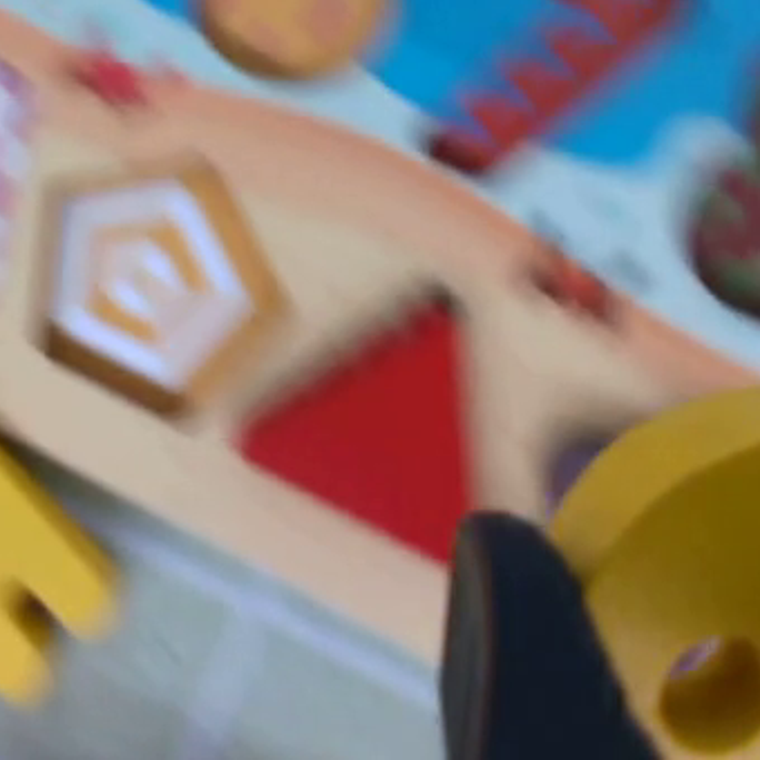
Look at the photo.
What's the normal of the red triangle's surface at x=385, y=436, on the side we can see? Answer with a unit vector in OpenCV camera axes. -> [0.07, 0.11, -0.99]
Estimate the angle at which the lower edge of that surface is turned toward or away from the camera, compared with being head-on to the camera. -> 9 degrees away
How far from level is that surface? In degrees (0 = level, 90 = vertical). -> 1 degree
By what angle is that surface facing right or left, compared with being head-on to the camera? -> 4 degrees right
